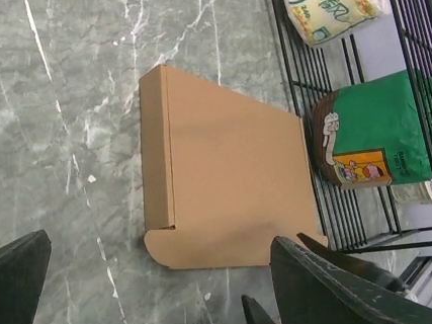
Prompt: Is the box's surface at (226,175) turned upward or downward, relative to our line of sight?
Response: Up

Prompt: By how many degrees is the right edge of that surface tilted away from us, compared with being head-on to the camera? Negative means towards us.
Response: 48

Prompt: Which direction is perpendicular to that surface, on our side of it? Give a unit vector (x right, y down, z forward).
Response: x=0.71, y=-0.24, z=-0.66

